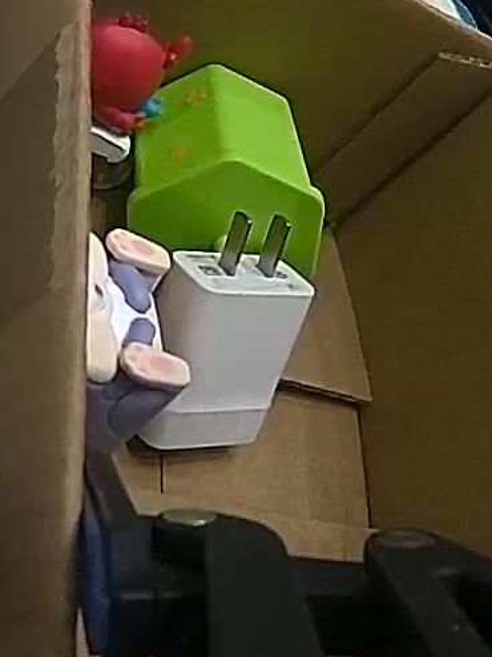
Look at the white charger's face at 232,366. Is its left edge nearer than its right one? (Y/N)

Y

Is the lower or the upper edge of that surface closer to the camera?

upper

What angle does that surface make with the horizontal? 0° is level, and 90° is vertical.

51°

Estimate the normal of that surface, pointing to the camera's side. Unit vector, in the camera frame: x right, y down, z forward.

[0.54, 0.45, -0.71]

